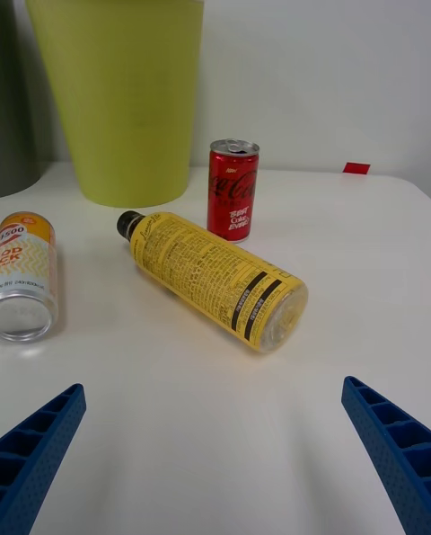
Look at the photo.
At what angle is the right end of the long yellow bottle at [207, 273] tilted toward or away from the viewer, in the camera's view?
Toward by 37°.

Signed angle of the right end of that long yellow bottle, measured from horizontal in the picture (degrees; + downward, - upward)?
31

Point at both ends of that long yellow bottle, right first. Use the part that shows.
[294, 325] and [118, 220]

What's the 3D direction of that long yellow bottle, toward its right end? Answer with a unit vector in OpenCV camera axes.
[0.72, 0.42, -0.55]

